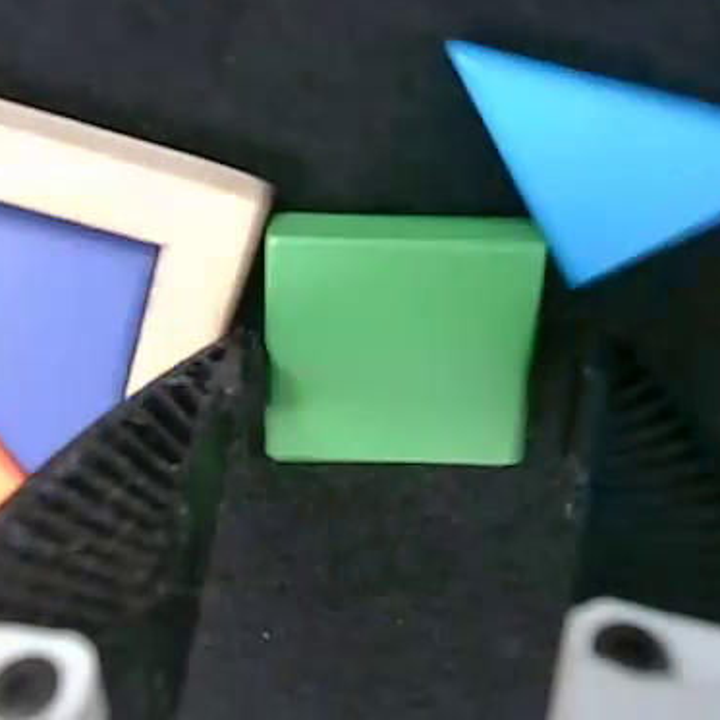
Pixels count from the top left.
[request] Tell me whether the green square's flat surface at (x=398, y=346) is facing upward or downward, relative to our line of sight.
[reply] down
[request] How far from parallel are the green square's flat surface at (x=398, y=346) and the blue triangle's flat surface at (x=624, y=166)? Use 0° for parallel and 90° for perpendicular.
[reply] 4°
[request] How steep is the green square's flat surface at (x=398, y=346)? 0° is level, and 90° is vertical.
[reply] 1°
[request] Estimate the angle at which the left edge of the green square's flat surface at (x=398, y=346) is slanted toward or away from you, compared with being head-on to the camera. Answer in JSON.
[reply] {"direction": "toward", "degrees": 3}
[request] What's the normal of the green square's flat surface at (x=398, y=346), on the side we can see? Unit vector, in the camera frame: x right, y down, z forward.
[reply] [0.00, 0.52, -0.86]
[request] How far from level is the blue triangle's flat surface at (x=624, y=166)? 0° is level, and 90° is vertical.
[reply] 5°
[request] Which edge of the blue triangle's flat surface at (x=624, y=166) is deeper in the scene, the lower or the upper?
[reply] the lower edge
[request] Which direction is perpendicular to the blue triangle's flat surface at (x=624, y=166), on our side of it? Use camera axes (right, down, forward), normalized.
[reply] [-0.02, 0.46, -0.89]
